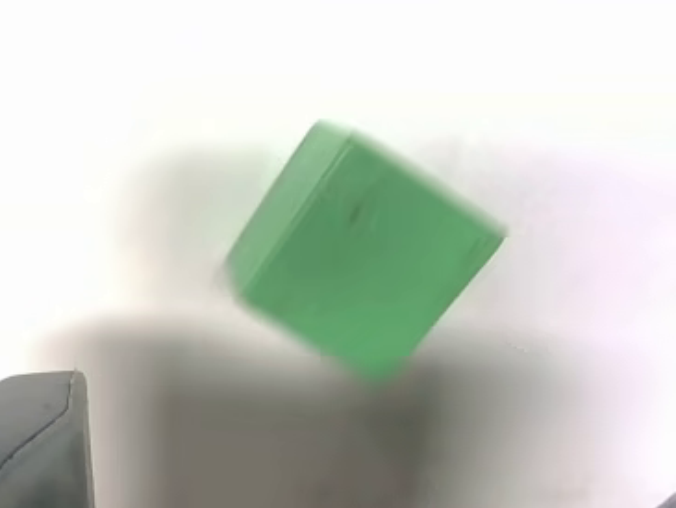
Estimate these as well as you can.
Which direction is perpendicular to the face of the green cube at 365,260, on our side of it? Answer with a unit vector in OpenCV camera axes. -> x=0.21, y=0.21, z=-0.96
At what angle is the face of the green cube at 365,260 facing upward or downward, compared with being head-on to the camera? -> downward by 13°
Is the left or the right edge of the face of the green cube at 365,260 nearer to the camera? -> the left edge
